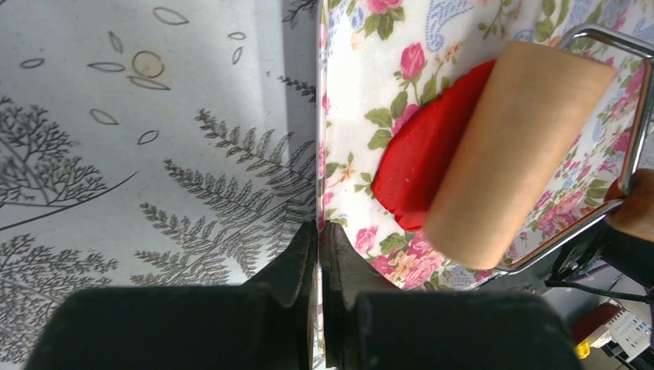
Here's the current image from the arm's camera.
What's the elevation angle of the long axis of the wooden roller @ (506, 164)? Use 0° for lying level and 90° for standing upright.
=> 2°
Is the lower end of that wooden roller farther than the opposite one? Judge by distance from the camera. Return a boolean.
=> true
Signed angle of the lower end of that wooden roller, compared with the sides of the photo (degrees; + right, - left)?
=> -27
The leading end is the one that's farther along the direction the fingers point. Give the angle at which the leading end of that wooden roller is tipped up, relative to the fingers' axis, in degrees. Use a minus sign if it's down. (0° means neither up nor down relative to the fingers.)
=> 67
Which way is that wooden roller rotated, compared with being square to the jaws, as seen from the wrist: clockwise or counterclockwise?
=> clockwise
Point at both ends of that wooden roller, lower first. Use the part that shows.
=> (457, 261) and (563, 50)
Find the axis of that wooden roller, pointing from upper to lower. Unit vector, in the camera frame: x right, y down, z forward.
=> (-0.21, 0.87, 0.44)
